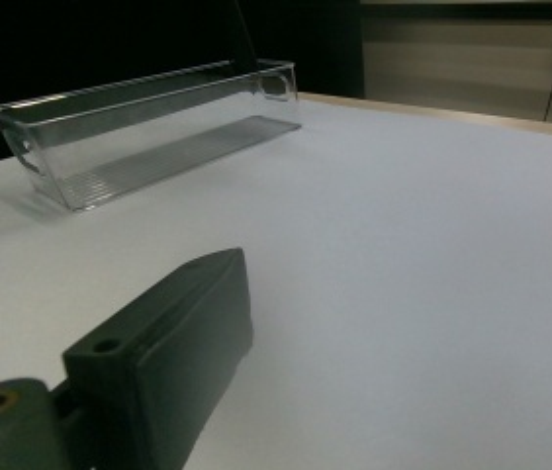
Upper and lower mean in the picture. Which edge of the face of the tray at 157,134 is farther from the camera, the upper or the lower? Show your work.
Normal (right, down, forward): (0.64, 0.32, -0.70)
Result: Lower
